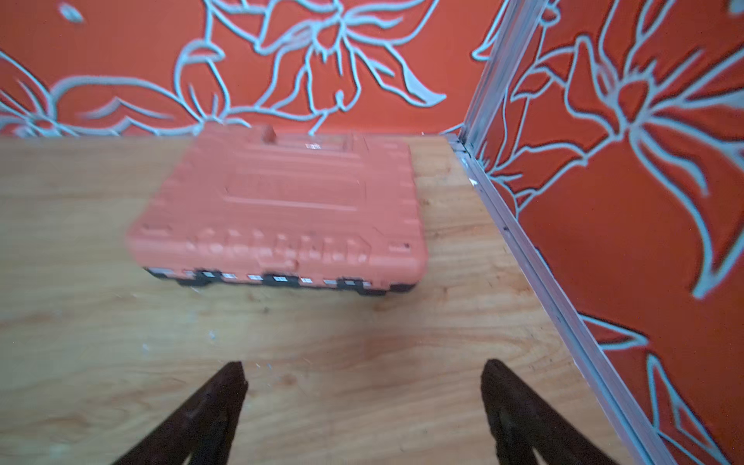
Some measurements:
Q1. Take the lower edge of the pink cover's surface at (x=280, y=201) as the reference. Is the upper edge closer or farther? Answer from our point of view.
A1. Farther.

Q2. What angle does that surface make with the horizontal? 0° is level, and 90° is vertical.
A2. 1°.

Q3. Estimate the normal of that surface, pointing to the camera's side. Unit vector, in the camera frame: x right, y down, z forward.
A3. x=0.10, y=-0.64, z=-0.76

